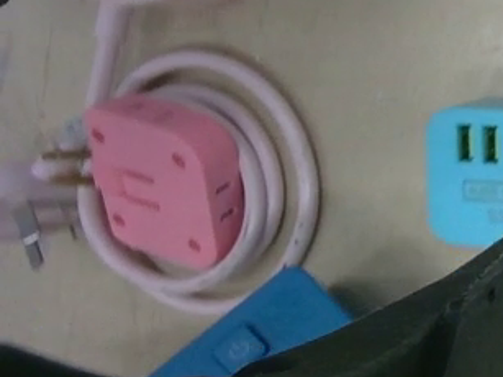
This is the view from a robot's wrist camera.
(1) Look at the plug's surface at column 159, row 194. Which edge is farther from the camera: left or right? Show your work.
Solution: Normal (right, down, forward): x=-0.69, y=0.41, z=-0.60
Result: left
